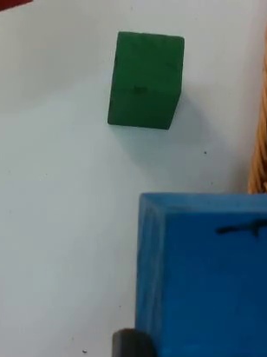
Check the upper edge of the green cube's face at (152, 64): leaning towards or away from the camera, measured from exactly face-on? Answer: Away from the camera
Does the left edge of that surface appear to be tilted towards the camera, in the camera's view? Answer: Yes
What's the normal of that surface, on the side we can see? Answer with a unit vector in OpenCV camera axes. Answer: (0.11, -0.43, -0.90)
